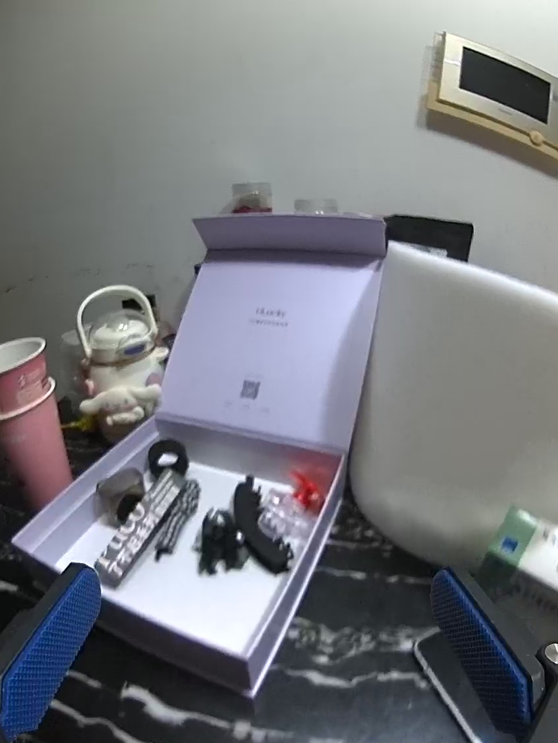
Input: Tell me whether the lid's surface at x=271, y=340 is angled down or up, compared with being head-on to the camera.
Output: up
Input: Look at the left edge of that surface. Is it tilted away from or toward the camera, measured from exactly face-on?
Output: away from the camera
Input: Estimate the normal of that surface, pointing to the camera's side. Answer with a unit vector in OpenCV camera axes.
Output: x=-0.27, y=-0.35, z=-0.90
